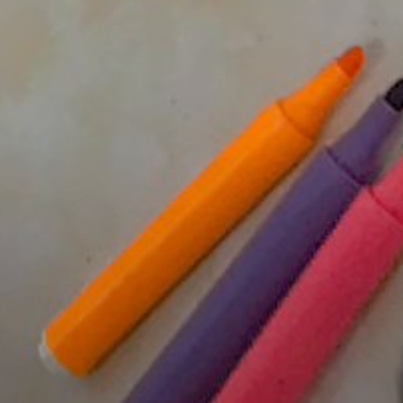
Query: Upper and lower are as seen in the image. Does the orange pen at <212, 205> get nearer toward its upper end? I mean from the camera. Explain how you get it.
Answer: Ends: upper <364, 53>; lower <52, 366>
Axis, lower to upper (right, down, forward): (0.72, -0.62, -0.31)
Result: yes
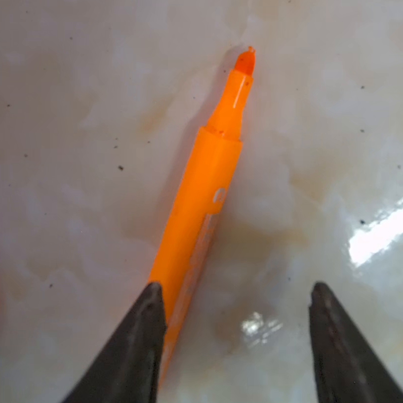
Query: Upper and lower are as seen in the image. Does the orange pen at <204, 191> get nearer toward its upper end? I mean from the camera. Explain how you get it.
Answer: Ends: upper <248, 46>; lower <150, 371>
Axis, lower to upper (right, down, forward): (0.29, -0.91, -0.31)
Result: yes
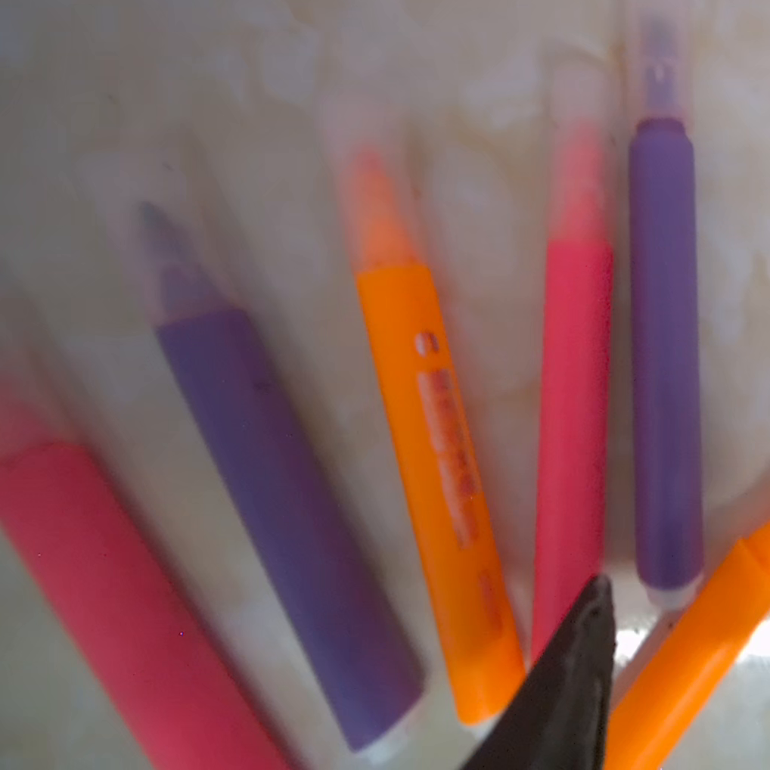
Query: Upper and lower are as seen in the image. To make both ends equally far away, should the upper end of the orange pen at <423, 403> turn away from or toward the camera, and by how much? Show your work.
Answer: Ends: upper <353, 97>; lower <495, 714>
Axis, lower to upper (right, down, forward): (-0.23, -0.97, 0.06)
Result: turn it toward the camera by 2°
